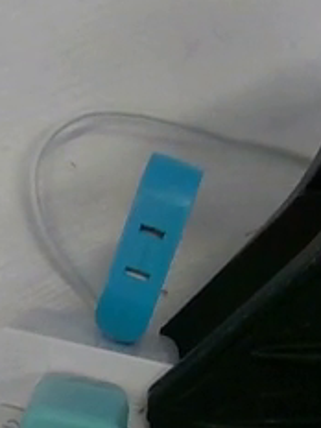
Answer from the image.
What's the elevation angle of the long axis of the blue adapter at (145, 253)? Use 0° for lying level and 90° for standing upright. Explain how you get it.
Ends: lower (113, 342); upper (180, 159)
Axis, upper to lower (right, down, forward): [-0.34, 0.94, -0.01]
Up: [0.21, -0.30, -0.93]
Result: 20 degrees.
